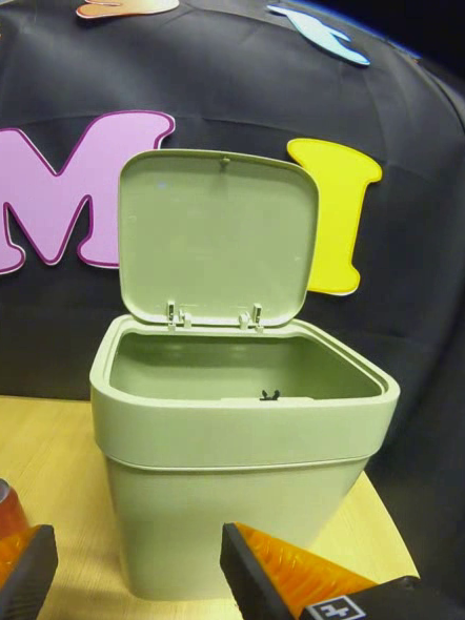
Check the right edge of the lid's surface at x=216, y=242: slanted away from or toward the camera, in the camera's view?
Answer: Away
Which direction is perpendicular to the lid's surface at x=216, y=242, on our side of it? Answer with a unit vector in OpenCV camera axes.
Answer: (0.19, 0.30, -0.93)
